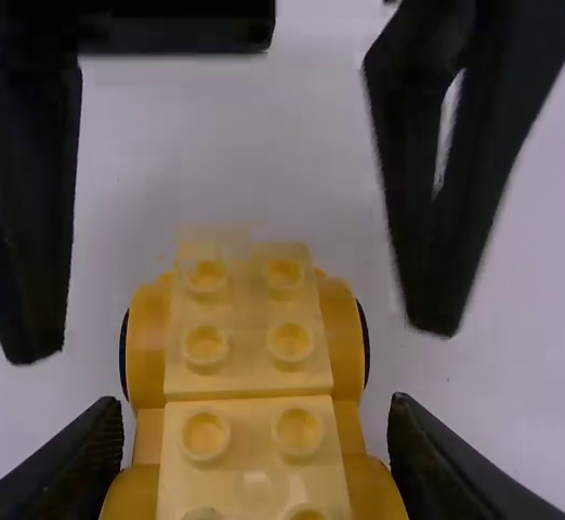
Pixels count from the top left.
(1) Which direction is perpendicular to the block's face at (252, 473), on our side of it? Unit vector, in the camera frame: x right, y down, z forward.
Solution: [0.05, -0.64, -0.77]
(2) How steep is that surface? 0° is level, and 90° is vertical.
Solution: 1°
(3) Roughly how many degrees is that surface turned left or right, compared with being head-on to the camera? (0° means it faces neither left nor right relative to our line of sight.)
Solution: 0°
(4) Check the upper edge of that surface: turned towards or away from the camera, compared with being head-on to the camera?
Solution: away from the camera
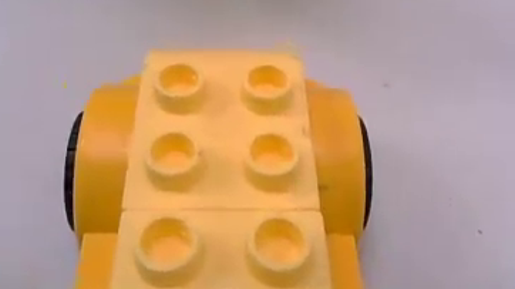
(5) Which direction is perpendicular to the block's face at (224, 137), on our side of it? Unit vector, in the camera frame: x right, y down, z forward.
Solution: [0.07, -0.61, -0.79]
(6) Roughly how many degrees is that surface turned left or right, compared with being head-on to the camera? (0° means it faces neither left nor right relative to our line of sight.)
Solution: 2° right
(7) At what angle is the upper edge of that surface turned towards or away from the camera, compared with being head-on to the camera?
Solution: 38° away from the camera
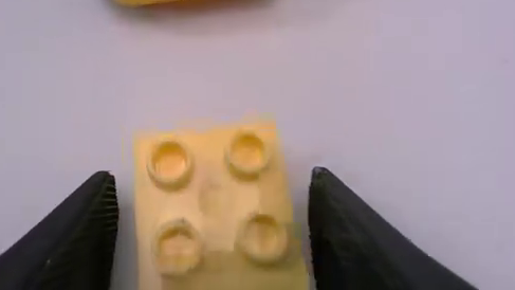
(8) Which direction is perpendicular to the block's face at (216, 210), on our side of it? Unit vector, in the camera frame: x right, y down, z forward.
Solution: [0.14, -0.23, -0.96]
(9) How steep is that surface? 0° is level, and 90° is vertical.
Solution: 6°
